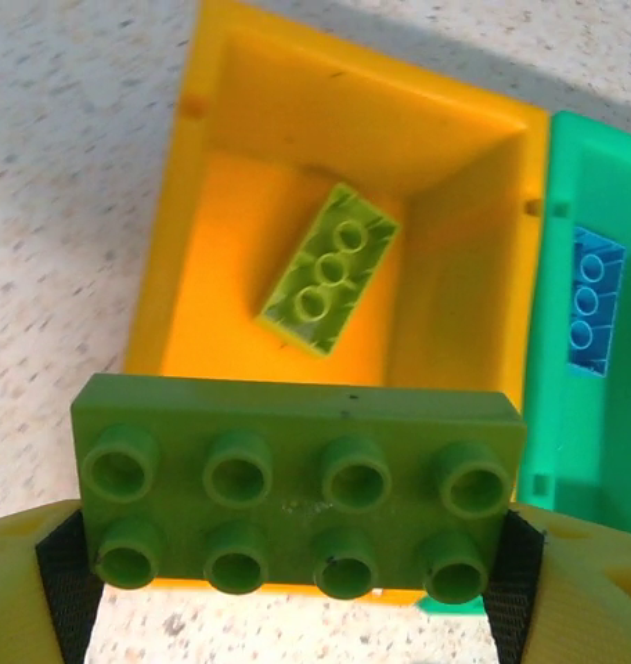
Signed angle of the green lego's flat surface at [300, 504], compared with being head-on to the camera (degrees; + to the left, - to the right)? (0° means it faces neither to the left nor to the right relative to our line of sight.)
0
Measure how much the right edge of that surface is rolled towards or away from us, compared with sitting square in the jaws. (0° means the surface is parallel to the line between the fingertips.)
0 degrees.
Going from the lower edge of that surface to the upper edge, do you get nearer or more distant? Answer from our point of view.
Nearer.
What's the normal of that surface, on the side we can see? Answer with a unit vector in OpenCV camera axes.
x=0.03, y=0.30, z=-0.95
